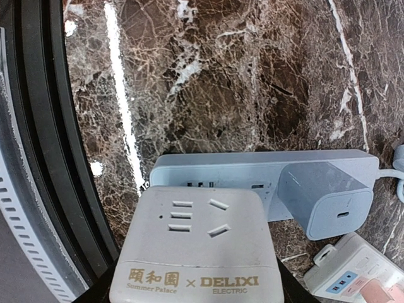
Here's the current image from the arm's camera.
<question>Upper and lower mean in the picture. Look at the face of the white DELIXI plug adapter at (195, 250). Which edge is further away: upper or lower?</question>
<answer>the upper edge</answer>
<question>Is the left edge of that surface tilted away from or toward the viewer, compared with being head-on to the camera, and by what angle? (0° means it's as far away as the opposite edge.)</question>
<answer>1° toward the viewer</answer>
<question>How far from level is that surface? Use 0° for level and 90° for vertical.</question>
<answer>76°</answer>
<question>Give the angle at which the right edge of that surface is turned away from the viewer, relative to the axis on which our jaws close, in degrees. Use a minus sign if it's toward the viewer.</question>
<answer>2</answer>
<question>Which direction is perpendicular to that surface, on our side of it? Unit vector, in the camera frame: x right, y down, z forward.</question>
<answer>x=0.03, y=-0.85, z=-0.53</answer>
